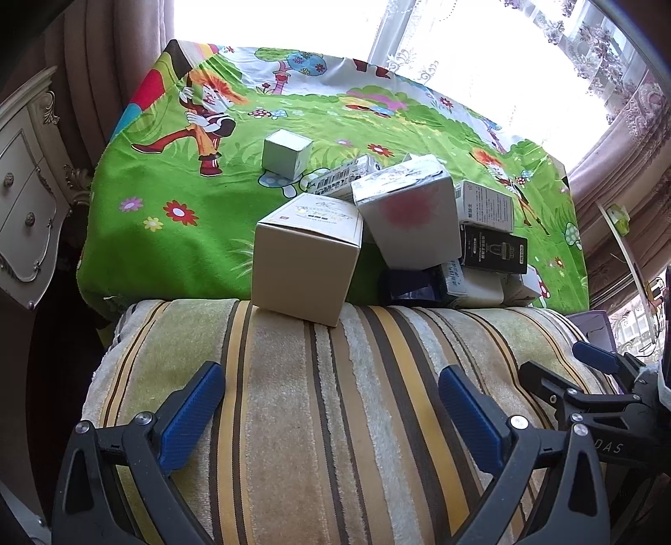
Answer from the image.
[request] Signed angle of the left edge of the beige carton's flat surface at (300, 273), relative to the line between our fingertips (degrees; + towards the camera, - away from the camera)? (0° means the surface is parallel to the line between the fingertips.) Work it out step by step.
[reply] Normal (right, down, forward): x=-0.14, y=0.46, z=-0.88
Line between the fingertips: x=1.00, y=0.01, z=0.03
Result: -10
